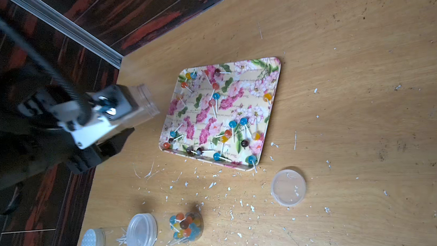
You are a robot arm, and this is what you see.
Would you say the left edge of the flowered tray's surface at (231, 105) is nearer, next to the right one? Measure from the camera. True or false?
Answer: False.
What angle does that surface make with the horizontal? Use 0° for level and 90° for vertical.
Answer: 0 deg.
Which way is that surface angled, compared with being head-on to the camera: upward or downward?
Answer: Up.
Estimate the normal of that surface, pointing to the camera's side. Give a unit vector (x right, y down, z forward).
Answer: x=-0.59, y=-0.37, z=-0.72
